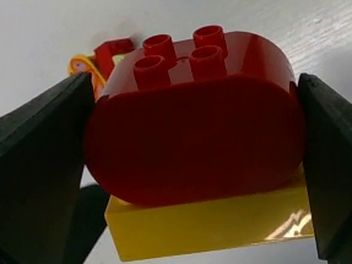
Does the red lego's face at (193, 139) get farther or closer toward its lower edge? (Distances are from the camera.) Farther.
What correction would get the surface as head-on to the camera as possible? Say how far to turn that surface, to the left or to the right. Turn it to the right by 5 degrees.
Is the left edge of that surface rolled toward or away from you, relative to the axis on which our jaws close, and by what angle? Away from me by 1 degree.
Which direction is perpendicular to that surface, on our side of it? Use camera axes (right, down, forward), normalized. [-0.10, 0.55, -0.83]
